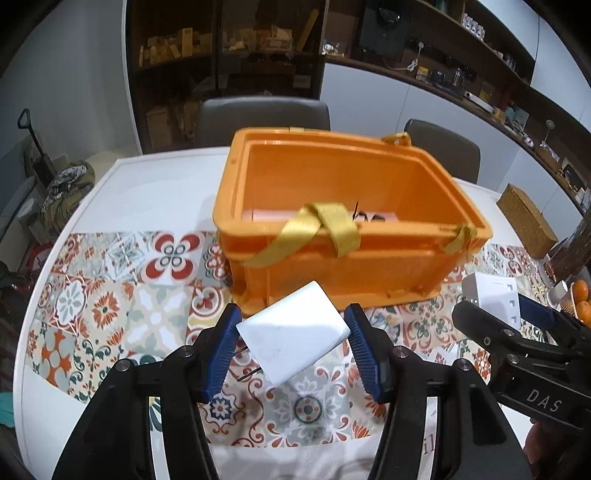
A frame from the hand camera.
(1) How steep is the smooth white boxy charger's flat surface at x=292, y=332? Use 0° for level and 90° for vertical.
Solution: 9°
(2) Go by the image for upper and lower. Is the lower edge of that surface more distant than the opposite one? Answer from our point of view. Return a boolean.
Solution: false
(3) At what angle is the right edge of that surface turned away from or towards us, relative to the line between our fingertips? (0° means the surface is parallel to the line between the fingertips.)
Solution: away by 2°
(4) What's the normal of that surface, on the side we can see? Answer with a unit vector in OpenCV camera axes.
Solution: x=0.06, y=-0.55, z=-0.83
